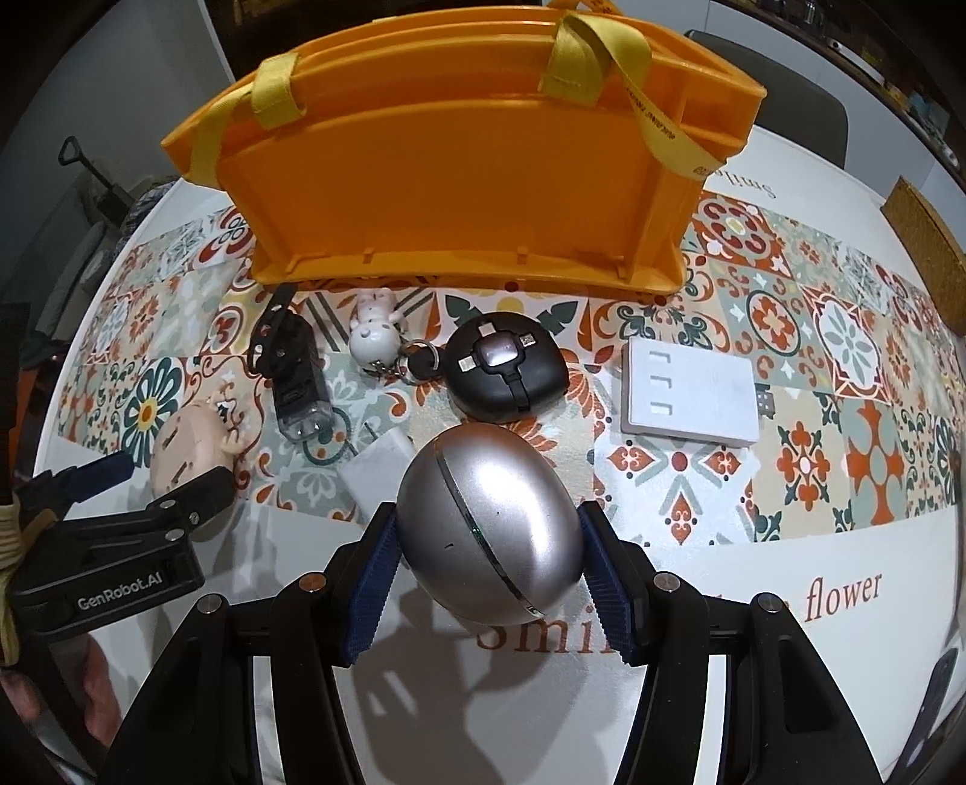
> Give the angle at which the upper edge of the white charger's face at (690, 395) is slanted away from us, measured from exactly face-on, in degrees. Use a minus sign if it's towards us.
24
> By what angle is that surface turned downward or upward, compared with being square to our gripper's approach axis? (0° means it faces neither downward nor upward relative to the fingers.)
up by 34°
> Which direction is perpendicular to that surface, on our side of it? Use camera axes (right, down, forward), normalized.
x=-0.10, y=-0.38, z=-0.92
